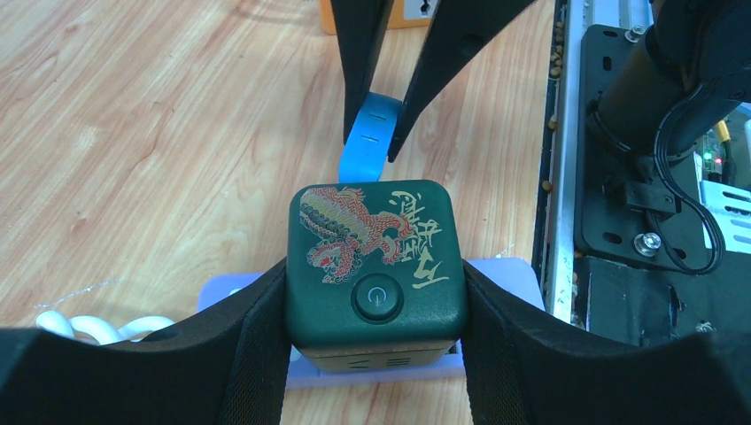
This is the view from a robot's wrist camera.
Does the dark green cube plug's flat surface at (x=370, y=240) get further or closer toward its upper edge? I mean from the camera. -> further
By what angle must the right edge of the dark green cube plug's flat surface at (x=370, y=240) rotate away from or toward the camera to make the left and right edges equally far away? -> 0 deg
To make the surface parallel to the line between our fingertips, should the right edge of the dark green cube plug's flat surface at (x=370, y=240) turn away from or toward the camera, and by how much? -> turn it 1 deg toward the camera
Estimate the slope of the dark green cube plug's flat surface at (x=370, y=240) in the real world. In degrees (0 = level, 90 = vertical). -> 2 deg
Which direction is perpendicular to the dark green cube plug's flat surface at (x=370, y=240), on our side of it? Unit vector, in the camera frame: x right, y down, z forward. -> (0.01, -0.44, -0.90)
